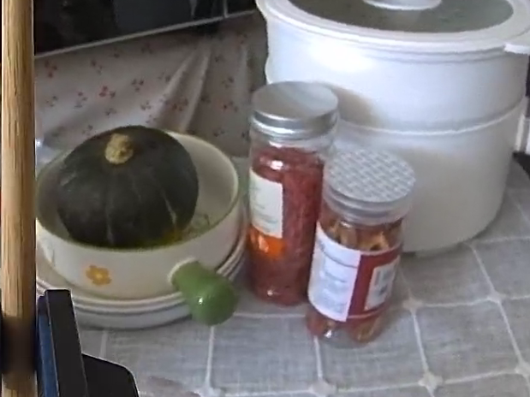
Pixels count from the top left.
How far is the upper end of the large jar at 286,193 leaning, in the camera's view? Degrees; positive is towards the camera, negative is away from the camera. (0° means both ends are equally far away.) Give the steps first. Ends: upper 294,81; lower 272,304
Axis, lower to upper (right, down, forward): [0.07, -0.87, -0.48]
Result: 29
